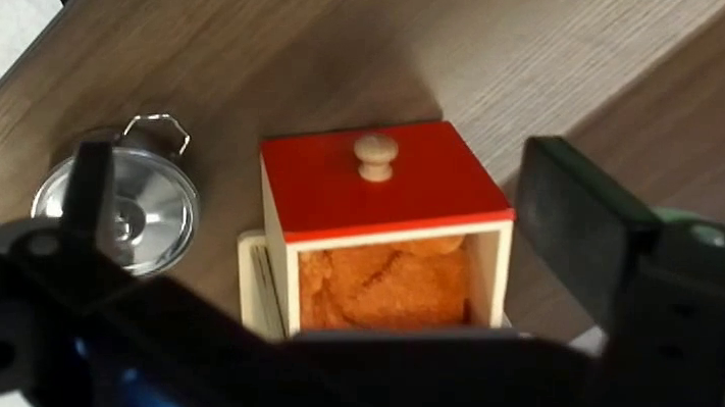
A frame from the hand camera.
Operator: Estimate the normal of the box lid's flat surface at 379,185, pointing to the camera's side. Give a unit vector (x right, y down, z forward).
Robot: [-0.01, -0.80, -0.61]
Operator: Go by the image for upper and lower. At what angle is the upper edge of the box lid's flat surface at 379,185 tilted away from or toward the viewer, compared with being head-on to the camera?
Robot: 54 degrees away from the viewer.
